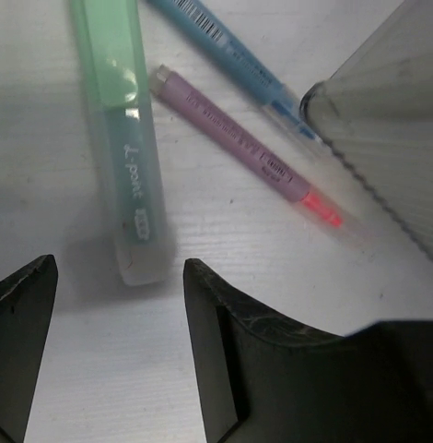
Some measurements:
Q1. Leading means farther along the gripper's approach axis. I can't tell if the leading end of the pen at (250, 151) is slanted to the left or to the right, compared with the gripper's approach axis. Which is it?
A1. Left.

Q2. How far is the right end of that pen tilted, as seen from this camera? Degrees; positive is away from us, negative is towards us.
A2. 23

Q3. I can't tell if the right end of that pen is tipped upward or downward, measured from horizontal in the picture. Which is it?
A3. Down.

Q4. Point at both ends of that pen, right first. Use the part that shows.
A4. (353, 235) and (152, 73)

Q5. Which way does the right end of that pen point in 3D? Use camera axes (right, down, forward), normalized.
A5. (0.74, 0.55, 0.40)

